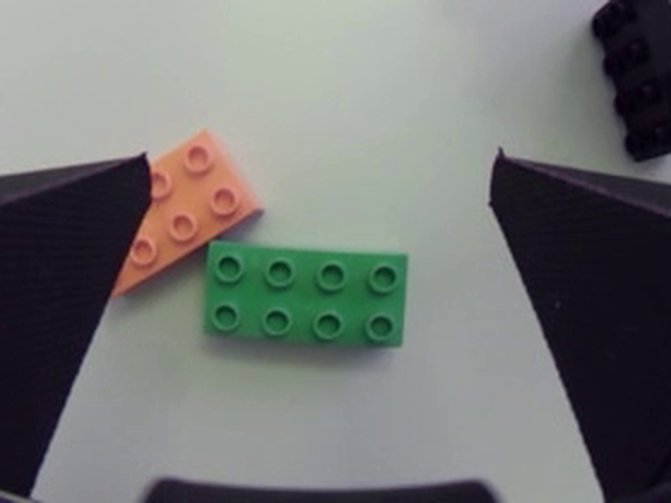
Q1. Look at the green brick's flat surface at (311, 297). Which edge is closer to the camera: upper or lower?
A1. The upper edge.

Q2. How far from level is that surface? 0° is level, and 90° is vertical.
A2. 1°.

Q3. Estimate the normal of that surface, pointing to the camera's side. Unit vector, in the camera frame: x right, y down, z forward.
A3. (0.02, 0.07, -1.00)

